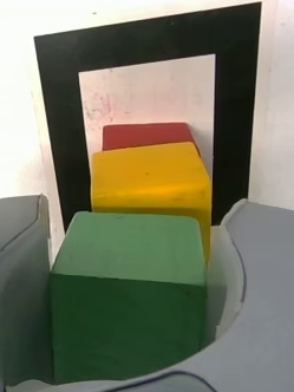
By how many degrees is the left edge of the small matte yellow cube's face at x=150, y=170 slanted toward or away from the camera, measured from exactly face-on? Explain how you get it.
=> Normal (right, down, forward): (-0.05, -0.87, -0.50)
Result: 6° away from the camera
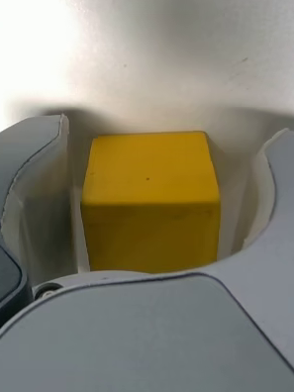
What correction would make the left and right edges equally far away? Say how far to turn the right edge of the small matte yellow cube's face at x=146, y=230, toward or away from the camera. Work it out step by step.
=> Normal (right, down, forward): (0.05, 0.54, -0.84)
Result: turn it 3° toward the camera
